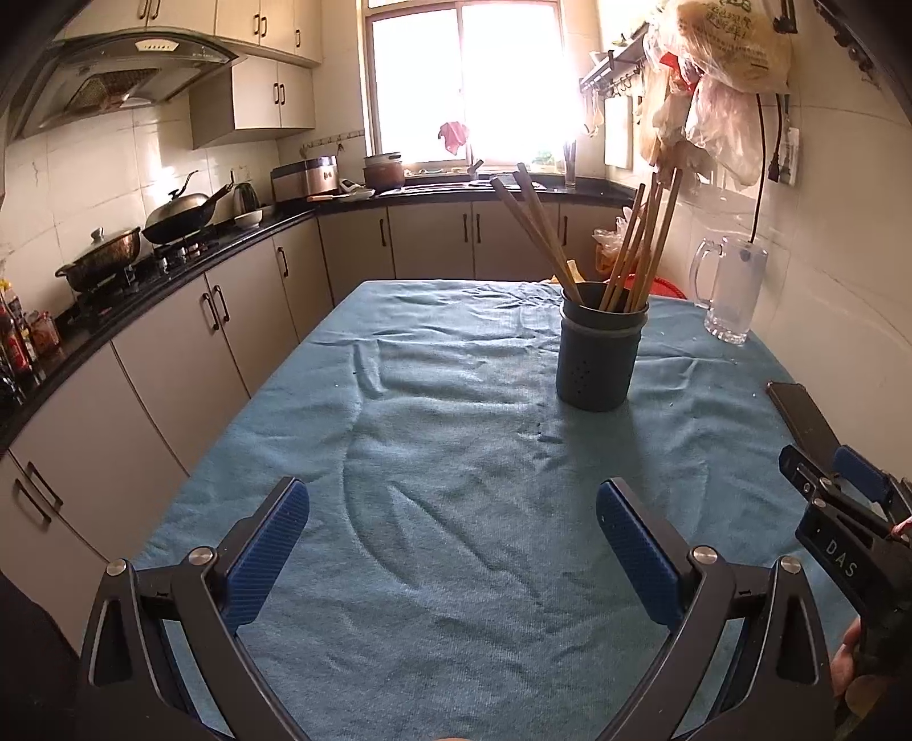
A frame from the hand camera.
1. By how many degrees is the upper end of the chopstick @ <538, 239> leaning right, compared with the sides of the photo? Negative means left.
-36
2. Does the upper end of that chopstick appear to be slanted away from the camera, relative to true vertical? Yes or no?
no
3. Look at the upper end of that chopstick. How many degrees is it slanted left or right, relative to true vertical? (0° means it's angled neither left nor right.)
37° left
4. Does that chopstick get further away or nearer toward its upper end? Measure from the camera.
nearer
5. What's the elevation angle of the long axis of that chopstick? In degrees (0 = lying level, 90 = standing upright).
52°
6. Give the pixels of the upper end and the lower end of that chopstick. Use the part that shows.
<491, 178> and <582, 304>
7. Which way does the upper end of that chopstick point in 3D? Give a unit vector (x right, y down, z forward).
(-0.63, -0.65, -0.42)
